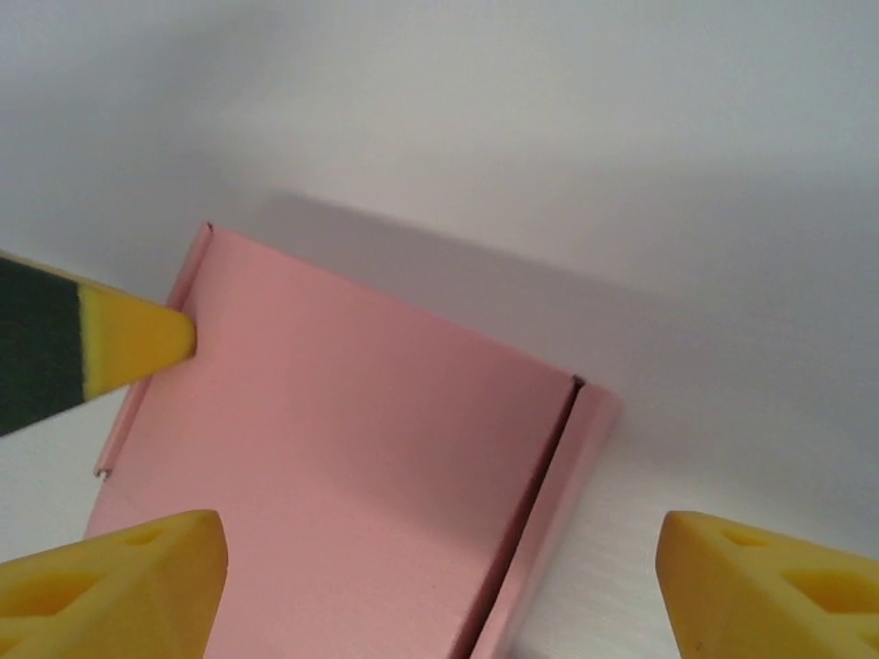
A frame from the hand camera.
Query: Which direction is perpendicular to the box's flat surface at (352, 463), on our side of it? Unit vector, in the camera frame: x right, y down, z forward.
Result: (-0.38, -0.15, -0.91)
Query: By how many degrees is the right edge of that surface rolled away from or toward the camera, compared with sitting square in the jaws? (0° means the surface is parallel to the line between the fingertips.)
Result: 21 degrees toward the camera.
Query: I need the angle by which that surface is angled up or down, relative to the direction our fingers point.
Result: 36 degrees up.
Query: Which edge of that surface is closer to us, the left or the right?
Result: The right edge.
